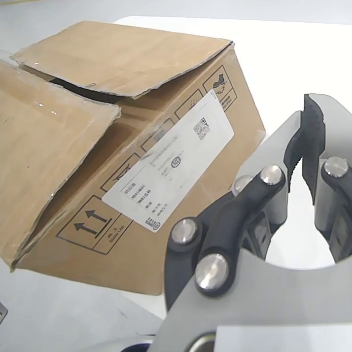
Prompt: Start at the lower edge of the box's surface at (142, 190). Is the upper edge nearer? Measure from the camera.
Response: Yes

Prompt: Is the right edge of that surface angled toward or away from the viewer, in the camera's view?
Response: Away

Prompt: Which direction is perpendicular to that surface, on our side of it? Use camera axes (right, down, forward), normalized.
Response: [0.64, 0.35, -0.68]

